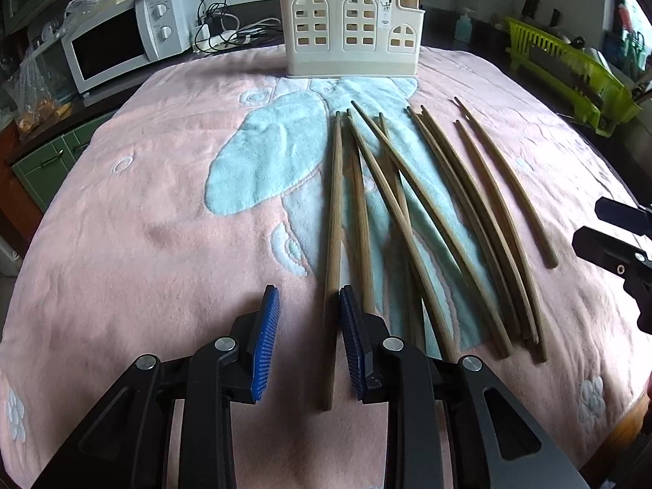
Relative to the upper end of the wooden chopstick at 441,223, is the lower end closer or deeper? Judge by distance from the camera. closer
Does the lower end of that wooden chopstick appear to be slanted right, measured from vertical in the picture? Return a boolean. true
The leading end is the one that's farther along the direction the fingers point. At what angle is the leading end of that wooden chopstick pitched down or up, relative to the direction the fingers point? up by 38°
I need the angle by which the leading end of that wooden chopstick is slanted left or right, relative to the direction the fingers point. left by 19°
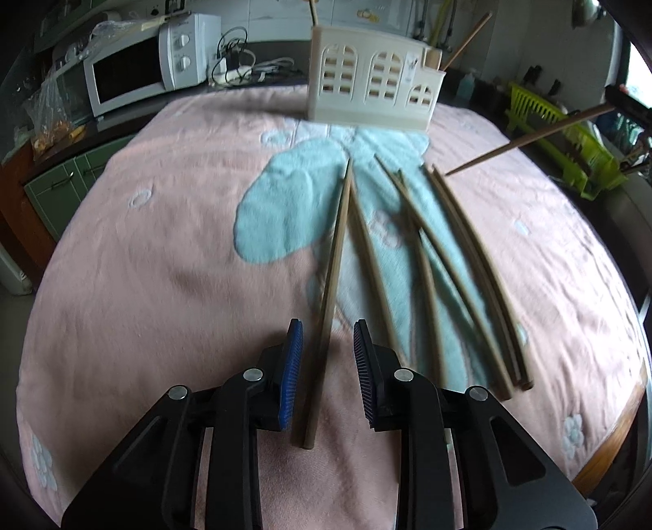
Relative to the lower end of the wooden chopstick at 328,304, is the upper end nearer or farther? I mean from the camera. farther
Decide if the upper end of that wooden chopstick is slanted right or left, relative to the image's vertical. right
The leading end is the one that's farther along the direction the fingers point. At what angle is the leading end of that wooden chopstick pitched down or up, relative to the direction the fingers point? up by 37°
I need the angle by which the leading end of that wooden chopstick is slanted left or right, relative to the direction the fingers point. right by 10°
